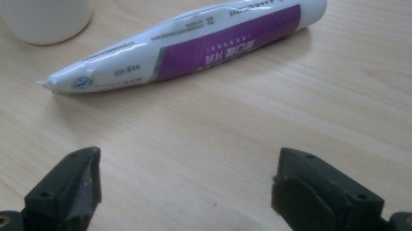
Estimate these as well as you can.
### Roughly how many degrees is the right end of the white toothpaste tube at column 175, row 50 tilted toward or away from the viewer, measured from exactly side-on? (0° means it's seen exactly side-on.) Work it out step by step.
Ends: right column 326, row 6; left column 43, row 88
Axis, left to right (right, down, forward): (0.90, -0.30, 0.32)
Result: Away by 21 degrees.

